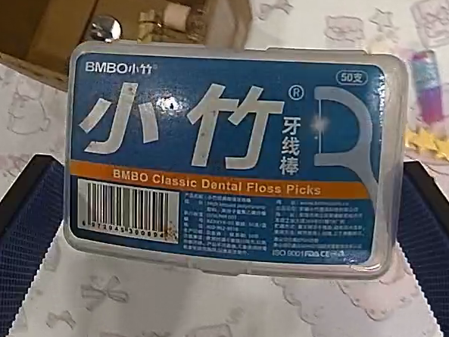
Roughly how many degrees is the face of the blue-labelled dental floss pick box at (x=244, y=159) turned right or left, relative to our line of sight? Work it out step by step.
Normal (right, down, forward): [-0.14, 0.15, -0.98]
Result: Left by 6°.
